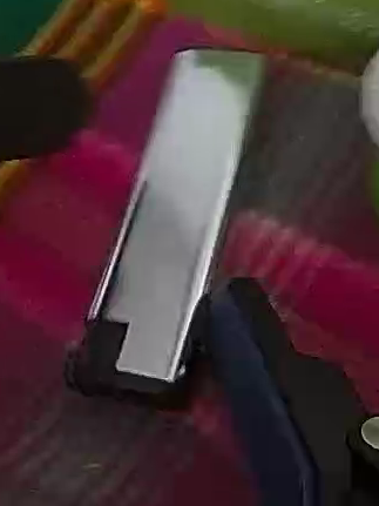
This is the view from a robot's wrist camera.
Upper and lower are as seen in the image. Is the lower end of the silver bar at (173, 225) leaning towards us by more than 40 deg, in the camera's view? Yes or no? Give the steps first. Ends: lower (117, 403); upper (223, 45)
Axis, upper to lower (right, down, forward): [-0.25, 0.89, -0.37]
Result: no
